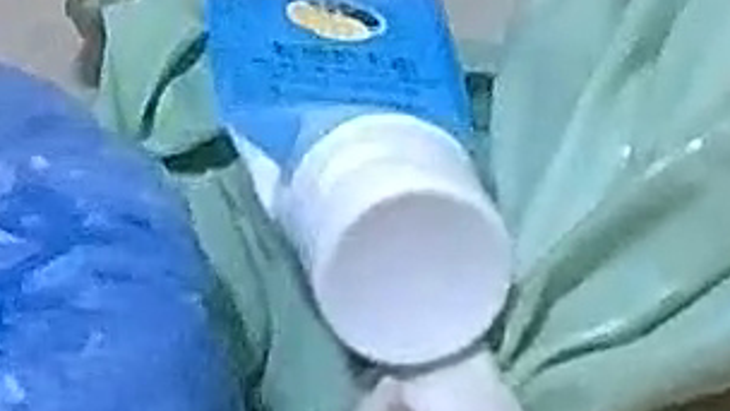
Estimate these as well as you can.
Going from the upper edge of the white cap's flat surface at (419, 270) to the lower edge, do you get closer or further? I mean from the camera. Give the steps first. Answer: Normal (right, down, forward): x=0.14, y=0.41, z=-0.90
Result: further
